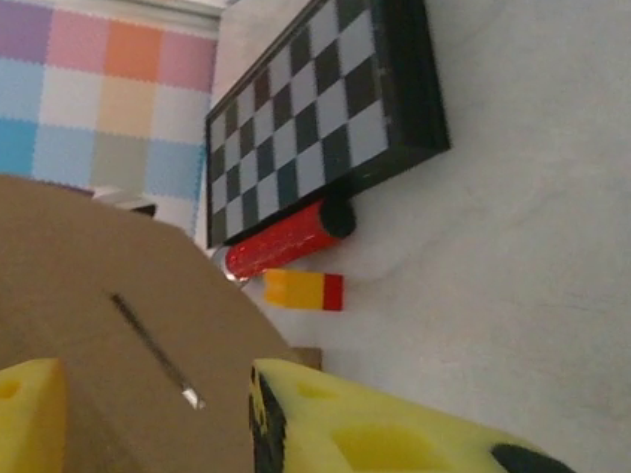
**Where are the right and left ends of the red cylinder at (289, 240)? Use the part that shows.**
(354, 213) and (226, 267)

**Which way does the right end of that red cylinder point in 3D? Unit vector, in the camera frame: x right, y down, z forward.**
x=0.58, y=-0.25, z=-0.77

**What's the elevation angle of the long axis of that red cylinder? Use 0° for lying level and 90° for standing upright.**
4 deg

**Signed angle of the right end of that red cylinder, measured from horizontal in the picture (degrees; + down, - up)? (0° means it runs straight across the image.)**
-23

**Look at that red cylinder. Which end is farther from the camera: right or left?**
left

